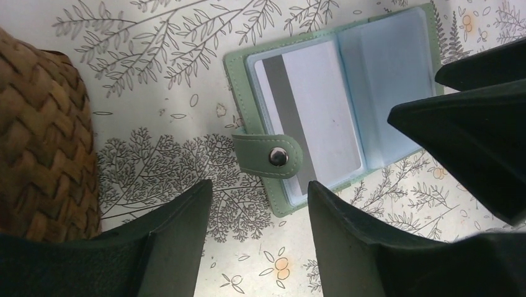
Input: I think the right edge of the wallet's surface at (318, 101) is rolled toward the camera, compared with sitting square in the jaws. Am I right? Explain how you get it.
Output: Normal (right, down, forward): [0.27, 0.06, -0.96]
Line between the fingertips: [1.00, 0.00, 0.00]
Result: No.
